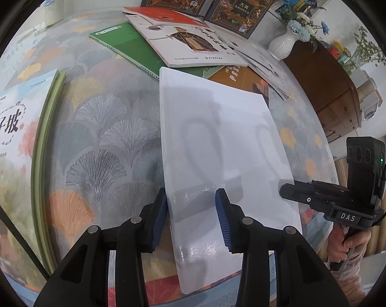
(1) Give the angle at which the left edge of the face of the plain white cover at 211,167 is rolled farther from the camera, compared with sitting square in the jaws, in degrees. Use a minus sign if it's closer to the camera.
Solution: -21
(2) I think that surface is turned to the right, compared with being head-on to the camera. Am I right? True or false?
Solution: true
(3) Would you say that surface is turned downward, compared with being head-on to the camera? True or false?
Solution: false
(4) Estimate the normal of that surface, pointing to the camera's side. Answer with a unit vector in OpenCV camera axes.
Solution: x=0.38, y=-0.31, z=-0.87
